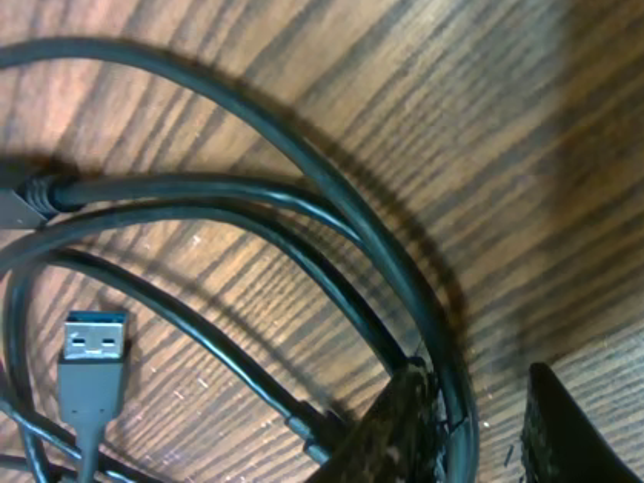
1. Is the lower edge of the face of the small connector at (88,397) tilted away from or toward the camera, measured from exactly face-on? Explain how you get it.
Normal (right, down, forward): (0.04, 0.62, -0.78)
Result: away
